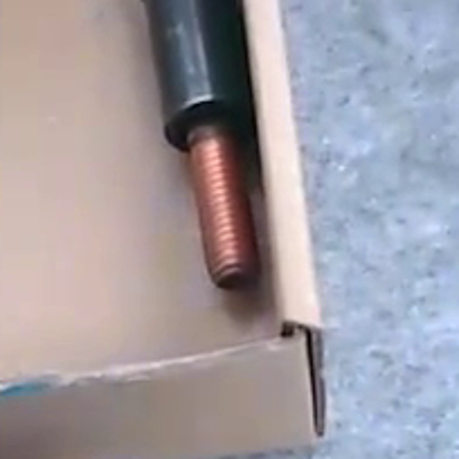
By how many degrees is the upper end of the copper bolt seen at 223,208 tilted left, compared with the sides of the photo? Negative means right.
10

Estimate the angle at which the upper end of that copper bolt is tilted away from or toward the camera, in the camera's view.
28 degrees away from the camera

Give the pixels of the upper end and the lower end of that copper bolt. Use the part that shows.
209,125 and 237,288

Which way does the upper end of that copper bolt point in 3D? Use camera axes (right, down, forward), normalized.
x=-0.16, y=-0.88, z=0.45

